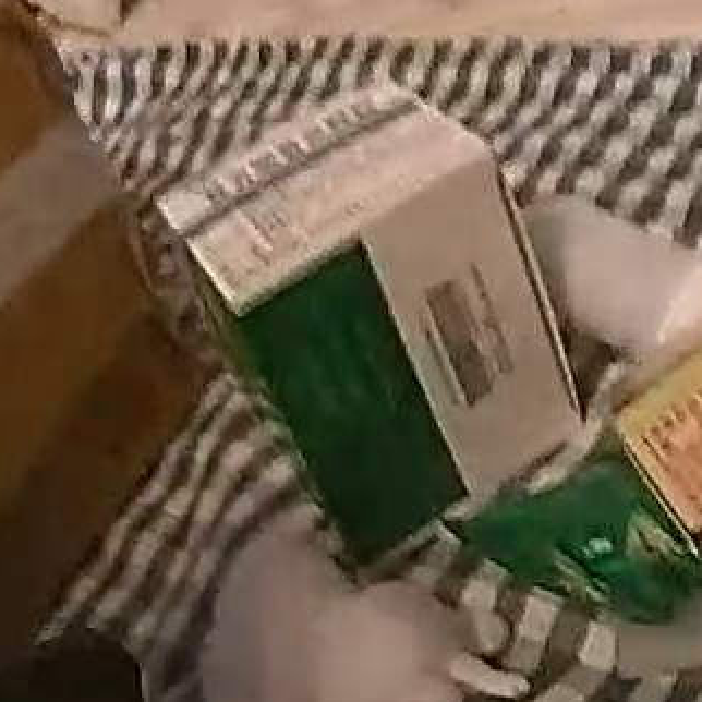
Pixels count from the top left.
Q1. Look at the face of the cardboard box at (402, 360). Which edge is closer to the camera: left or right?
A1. the left edge

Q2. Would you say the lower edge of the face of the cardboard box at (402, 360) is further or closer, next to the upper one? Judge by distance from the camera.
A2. further

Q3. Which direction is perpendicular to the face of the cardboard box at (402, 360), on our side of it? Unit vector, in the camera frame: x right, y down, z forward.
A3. [0.36, 0.39, -0.85]

